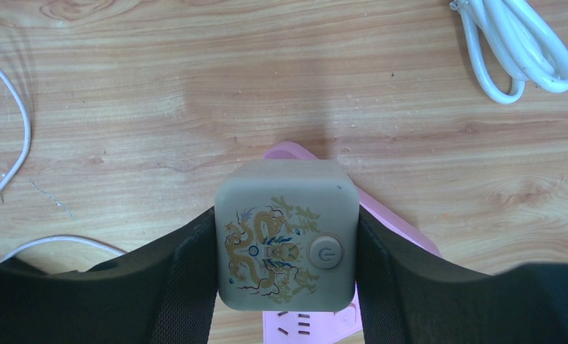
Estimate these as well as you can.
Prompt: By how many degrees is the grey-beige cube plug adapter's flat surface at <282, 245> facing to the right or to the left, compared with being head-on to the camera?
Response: left by 5 degrees

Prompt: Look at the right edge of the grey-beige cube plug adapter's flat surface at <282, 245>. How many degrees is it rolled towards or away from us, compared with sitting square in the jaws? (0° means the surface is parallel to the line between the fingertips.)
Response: towards by 1 degree

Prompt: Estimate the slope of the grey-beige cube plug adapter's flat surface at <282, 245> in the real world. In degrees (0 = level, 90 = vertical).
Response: 4 degrees

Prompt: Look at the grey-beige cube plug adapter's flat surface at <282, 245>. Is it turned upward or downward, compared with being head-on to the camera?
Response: down

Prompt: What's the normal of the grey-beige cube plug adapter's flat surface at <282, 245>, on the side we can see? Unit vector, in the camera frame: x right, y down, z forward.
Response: [-0.08, 0.18, -0.98]

